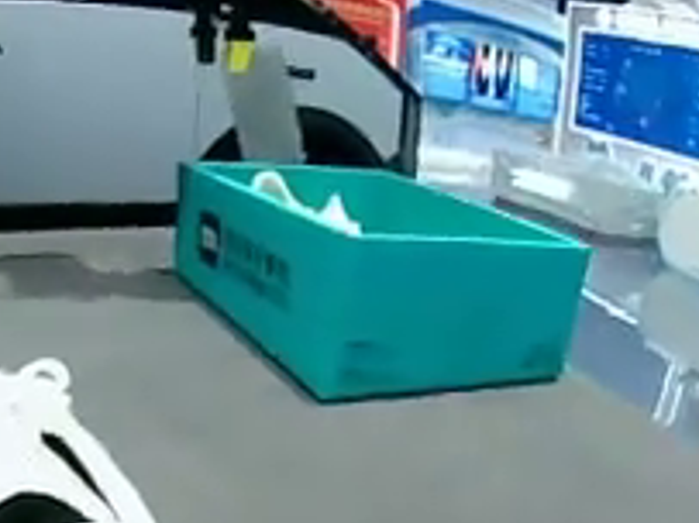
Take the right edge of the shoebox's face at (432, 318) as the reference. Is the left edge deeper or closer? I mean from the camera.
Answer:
closer
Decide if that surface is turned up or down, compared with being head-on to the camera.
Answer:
down
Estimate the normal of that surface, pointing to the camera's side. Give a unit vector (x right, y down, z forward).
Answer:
[0.51, 0.29, -0.81]
